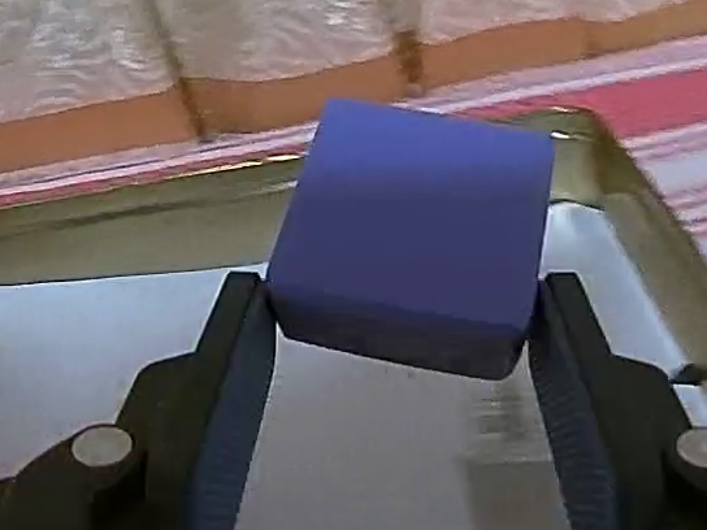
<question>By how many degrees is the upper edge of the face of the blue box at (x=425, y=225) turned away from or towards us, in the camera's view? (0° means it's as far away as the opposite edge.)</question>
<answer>29 degrees away</answer>
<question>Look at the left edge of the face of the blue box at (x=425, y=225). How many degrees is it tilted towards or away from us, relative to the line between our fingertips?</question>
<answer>2 degrees away</answer>
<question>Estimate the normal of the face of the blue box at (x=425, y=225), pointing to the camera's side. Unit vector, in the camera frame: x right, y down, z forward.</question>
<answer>(-0.08, -0.44, -0.90)</answer>
